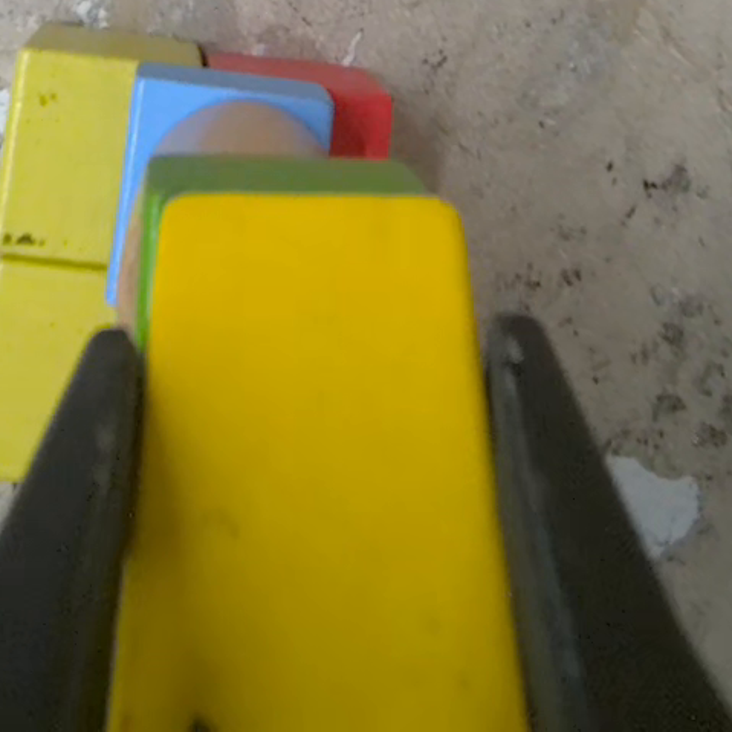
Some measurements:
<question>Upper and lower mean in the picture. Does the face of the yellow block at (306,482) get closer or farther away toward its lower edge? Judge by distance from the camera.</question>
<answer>Closer</answer>
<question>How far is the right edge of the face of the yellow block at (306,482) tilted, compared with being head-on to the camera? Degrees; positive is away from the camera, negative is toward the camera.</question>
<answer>1</answer>
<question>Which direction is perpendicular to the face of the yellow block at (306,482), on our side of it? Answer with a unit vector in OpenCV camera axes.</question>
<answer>x=0.06, y=-0.27, z=-0.96</answer>
